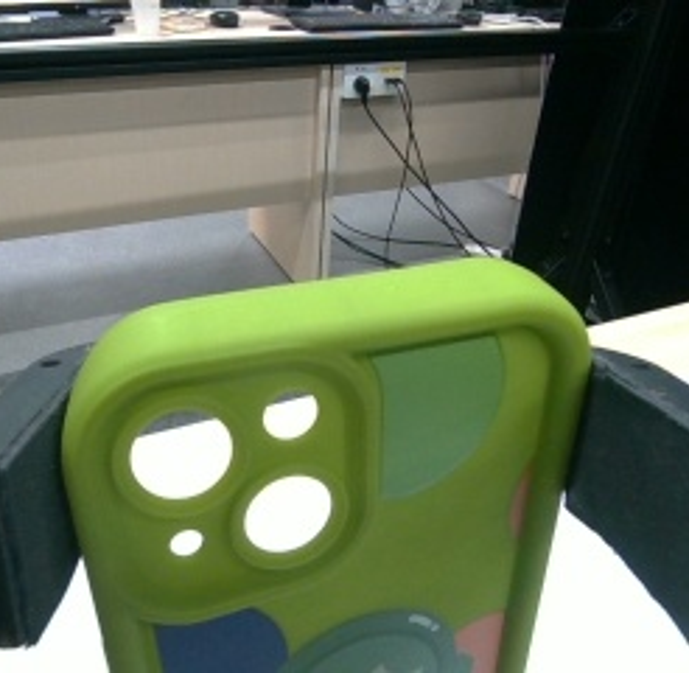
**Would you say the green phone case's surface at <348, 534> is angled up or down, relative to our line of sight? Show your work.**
Normal (right, down, forward): x=0.29, y=0.35, z=-0.89
Result: down

